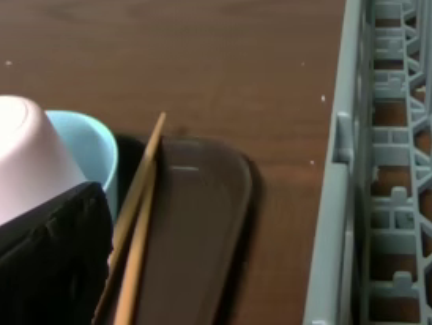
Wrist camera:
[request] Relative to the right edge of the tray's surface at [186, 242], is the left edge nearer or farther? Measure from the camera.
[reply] farther
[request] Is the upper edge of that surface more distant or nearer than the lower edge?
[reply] more distant
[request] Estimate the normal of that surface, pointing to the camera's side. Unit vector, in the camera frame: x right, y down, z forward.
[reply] [-0.17, -0.72, -0.68]
